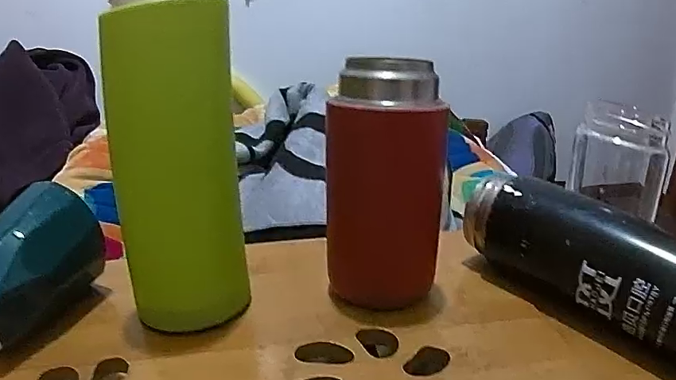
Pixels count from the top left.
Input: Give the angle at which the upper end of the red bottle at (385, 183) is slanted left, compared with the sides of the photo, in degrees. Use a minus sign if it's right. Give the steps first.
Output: Ends: upper (384, 57); lower (385, 309)
Result: 0
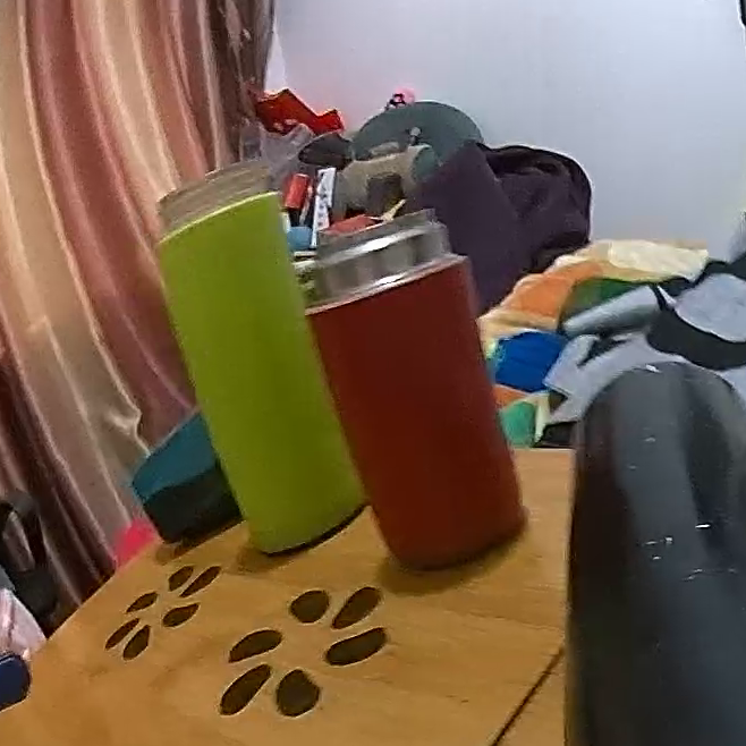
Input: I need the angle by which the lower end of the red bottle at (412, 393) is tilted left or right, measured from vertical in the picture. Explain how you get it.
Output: Ends: lower (466, 560); upper (370, 225)
Result: Right by 16 degrees
